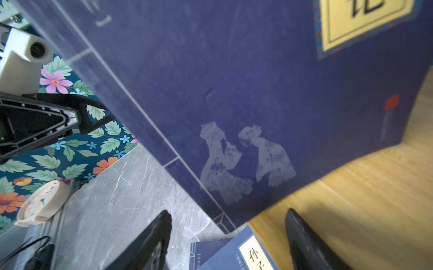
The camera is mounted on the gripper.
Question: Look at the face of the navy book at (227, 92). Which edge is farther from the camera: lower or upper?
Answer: Lower

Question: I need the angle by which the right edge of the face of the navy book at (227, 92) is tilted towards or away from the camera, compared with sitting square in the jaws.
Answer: Away by 11°

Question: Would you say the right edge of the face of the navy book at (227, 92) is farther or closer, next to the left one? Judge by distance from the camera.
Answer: Farther

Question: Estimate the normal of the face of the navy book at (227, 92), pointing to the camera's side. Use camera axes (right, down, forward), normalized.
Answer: [0.14, 0.44, -0.89]

